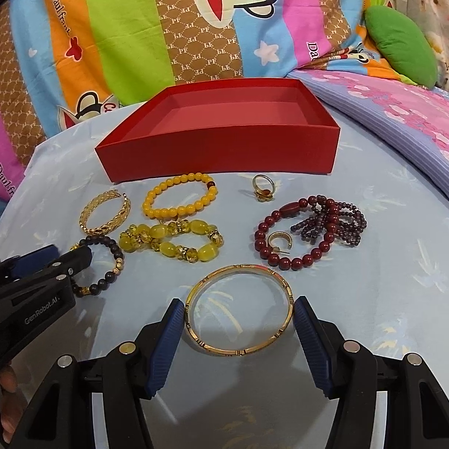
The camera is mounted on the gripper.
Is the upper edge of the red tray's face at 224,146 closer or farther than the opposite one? Closer.
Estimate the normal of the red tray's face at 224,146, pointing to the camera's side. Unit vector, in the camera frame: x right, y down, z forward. x=-0.10, y=0.76, z=-0.64
